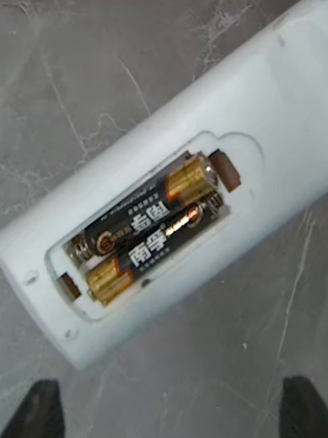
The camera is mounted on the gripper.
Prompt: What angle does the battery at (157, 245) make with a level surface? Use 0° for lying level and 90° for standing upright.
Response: 25 degrees.

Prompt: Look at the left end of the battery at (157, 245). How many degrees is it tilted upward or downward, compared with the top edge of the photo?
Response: 36 degrees down.

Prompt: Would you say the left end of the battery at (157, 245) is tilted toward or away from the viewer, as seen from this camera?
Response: Away.

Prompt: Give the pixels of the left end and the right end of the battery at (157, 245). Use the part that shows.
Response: (91, 293) and (221, 199)

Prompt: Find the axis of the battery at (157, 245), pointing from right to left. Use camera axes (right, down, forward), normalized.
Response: [-0.82, 0.54, 0.18]

